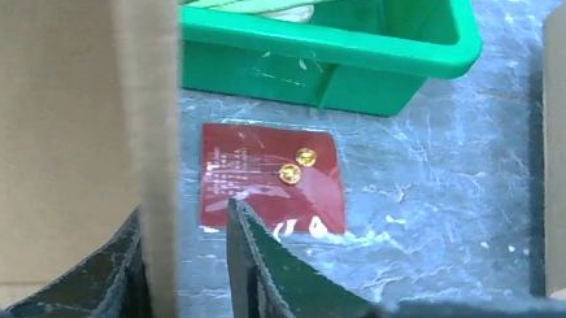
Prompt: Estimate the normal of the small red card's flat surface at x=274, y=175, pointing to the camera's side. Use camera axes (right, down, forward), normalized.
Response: x=0.22, y=-0.51, z=-0.83

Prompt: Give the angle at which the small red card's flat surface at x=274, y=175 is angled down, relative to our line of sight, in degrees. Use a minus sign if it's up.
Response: -29

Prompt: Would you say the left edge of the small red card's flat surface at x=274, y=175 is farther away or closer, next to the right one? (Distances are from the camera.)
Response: Closer

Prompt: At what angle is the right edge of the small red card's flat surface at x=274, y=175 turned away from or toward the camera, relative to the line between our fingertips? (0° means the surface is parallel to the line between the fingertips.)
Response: Away from the camera by 5°

